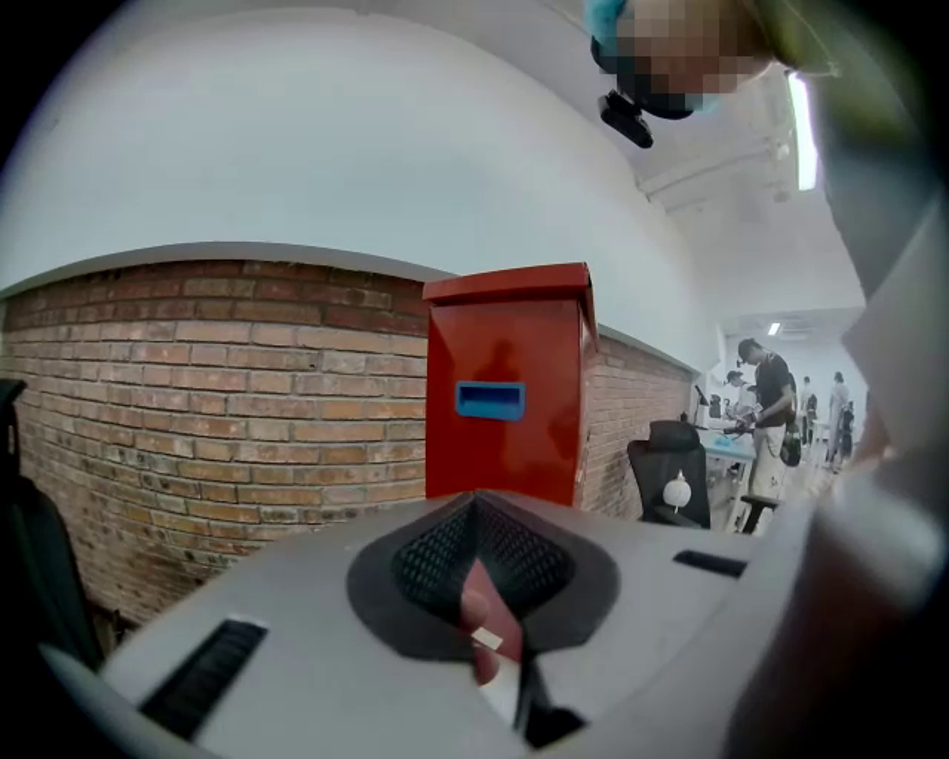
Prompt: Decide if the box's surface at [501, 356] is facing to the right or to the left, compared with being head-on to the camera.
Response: To the left

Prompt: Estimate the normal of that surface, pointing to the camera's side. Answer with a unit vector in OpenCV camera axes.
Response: (-0.50, -0.02, -0.87)

